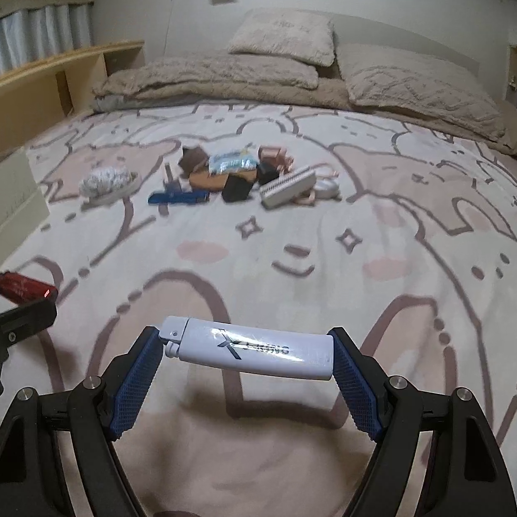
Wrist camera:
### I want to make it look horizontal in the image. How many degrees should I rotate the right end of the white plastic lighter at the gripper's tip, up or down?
turn it up by 10 deg

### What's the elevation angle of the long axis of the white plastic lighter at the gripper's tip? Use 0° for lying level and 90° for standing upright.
3 deg

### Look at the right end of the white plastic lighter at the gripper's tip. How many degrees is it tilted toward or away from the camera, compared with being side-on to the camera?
toward the camera by 5 deg

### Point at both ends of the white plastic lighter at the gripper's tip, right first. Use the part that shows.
[334, 361] and [159, 330]

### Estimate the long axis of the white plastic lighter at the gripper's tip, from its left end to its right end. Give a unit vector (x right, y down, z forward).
[0.99, 0.14, -0.09]

